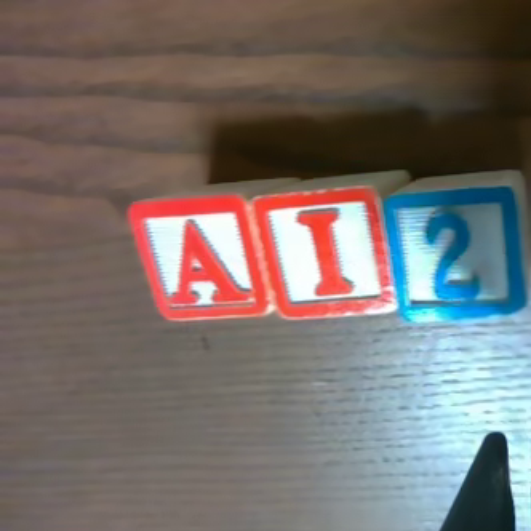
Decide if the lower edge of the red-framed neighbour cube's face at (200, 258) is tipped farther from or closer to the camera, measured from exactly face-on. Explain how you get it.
Normal (right, down, forward): x=-0.47, y=0.27, z=-0.84
Result: farther
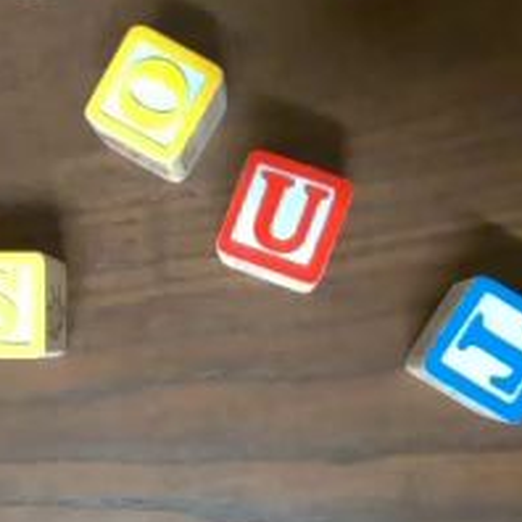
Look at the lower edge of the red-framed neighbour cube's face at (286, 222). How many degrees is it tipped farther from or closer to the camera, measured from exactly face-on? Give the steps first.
Normal (right, down, forward): x=0.02, y=-0.12, z=-0.99
Result: closer by 9 deg
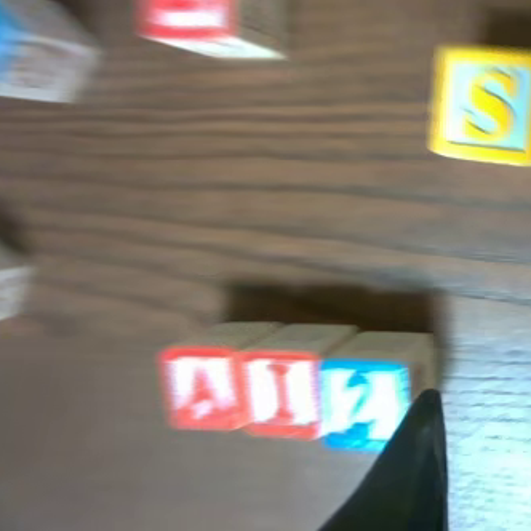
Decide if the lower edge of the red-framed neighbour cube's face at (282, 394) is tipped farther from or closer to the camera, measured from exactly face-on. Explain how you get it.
Normal (right, down, forward): x=-0.58, y=0.17, z=-0.80
Result: farther
